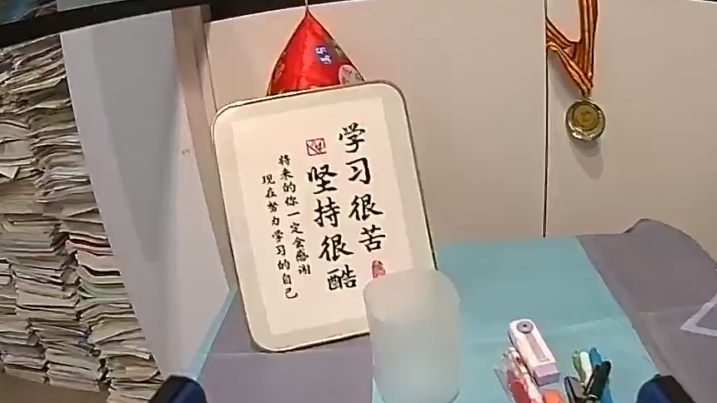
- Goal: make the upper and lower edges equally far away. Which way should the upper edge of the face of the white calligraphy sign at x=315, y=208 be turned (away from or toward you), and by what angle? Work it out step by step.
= Normal (right, down, forward): x=0.11, y=-0.07, z=-0.99
Result: Turn it 3° toward me.
